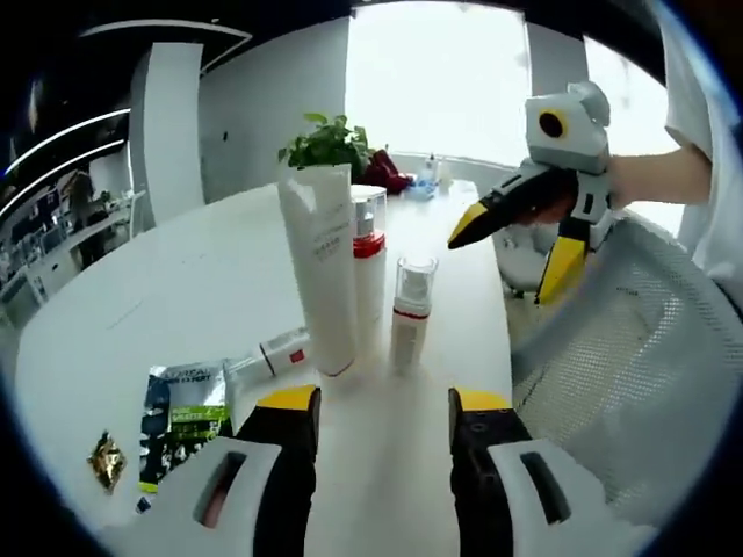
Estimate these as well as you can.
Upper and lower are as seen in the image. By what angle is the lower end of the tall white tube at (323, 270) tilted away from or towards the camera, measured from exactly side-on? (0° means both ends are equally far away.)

33° away.

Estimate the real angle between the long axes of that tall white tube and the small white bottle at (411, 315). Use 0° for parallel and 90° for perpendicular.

5°.

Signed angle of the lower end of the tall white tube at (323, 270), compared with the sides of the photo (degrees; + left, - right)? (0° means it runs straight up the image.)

-8

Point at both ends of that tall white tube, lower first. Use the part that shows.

(341, 373) and (312, 166)

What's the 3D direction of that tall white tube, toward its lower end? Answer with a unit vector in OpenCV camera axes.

(0.03, 0.86, 0.50)

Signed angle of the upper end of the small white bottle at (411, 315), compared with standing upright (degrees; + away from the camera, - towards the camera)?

4

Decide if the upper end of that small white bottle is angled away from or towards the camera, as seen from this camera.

Towards.

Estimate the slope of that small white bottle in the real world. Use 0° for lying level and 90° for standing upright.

86°.

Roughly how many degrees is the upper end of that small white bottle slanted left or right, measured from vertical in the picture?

8° right.

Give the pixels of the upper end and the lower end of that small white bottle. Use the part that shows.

(419, 256) and (402, 373)

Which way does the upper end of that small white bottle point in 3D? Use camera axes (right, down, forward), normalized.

(0.03, -0.89, -0.45)

